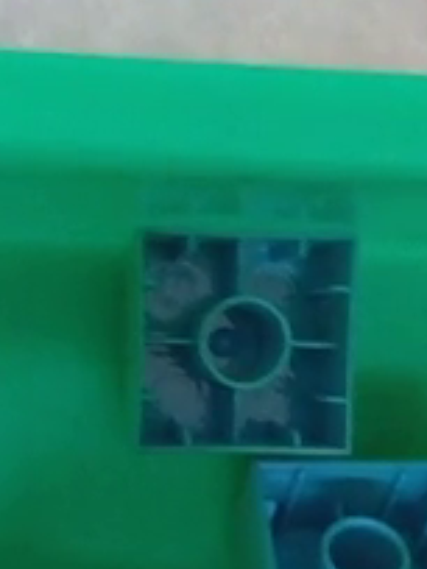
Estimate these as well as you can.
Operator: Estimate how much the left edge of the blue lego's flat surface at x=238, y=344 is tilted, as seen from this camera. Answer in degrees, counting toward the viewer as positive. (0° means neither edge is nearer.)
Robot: 8
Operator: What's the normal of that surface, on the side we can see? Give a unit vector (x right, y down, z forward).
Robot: [0.11, -0.01, -0.99]
